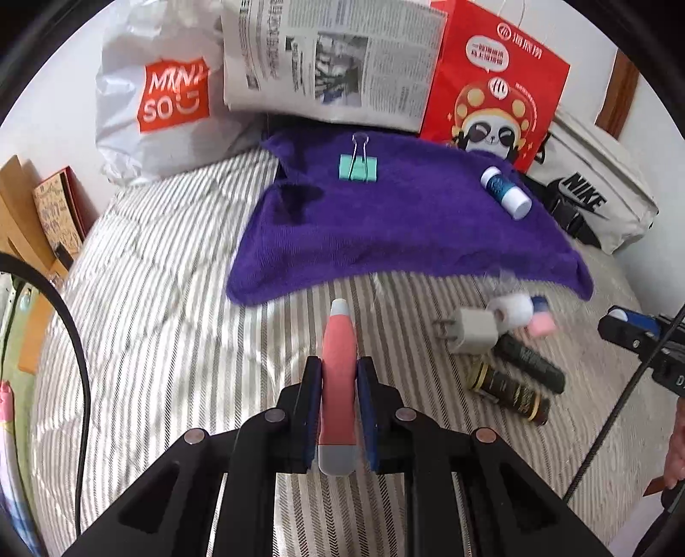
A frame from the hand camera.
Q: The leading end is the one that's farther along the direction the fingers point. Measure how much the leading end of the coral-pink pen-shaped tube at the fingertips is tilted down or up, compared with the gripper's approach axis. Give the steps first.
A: Ends: upper (341, 298); lower (335, 475)
Axis, lower to upper (right, down, forward): [0.02, -0.81, 0.58]
Fingers: [-0.03, -0.20, 0.98]
Result: 43 degrees up
